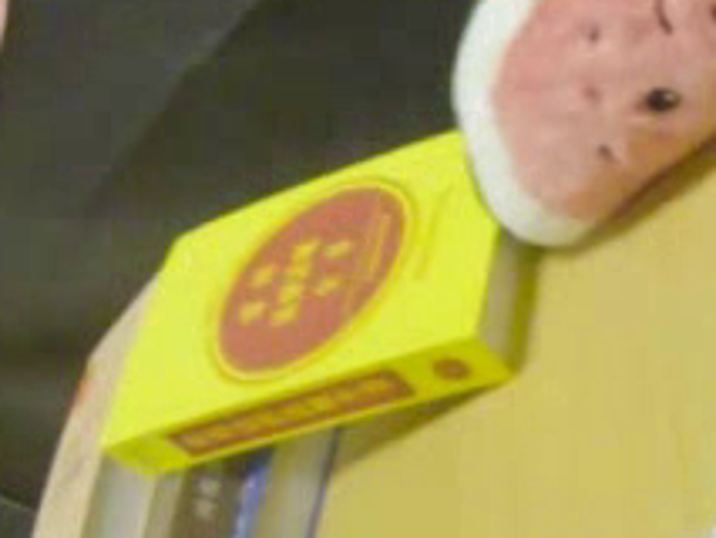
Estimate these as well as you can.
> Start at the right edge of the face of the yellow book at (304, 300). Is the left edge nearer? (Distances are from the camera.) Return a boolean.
False
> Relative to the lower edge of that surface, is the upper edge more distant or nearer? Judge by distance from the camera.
More distant
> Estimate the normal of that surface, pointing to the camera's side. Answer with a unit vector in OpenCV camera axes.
(-0.55, -0.60, -0.58)
